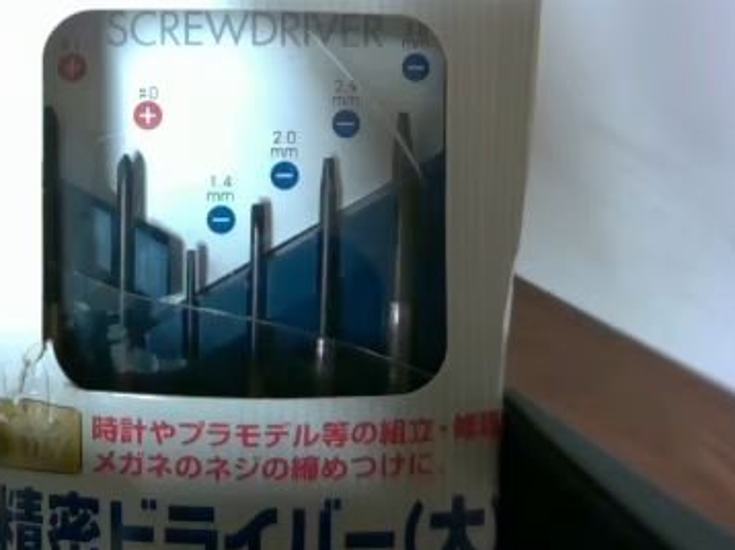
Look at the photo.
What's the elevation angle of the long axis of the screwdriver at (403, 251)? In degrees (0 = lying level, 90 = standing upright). 16 degrees.
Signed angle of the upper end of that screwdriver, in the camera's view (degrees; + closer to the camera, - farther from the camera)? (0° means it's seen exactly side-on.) 0
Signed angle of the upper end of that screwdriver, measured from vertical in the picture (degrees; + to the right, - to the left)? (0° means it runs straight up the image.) 2
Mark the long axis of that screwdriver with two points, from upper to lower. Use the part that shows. (406, 113) and (399, 393)
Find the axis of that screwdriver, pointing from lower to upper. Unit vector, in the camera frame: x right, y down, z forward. x=0.04, y=-1.00, z=-0.03
